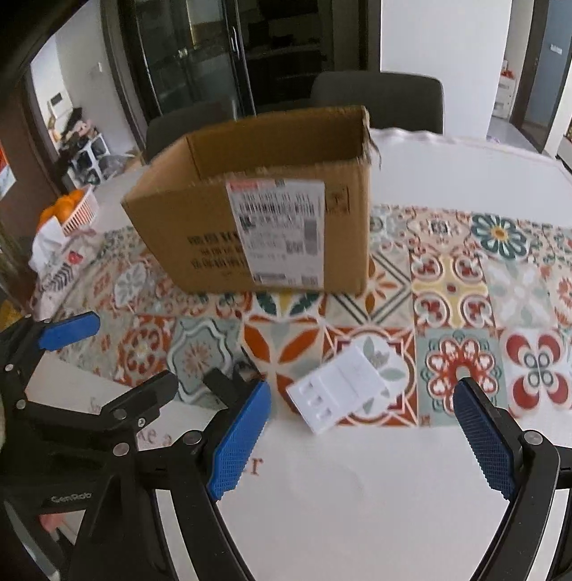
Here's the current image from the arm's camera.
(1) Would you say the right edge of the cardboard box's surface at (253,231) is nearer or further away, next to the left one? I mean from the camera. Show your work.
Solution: Normal (right, down, forward): x=-0.17, y=0.82, z=-0.55
Result: Nearer
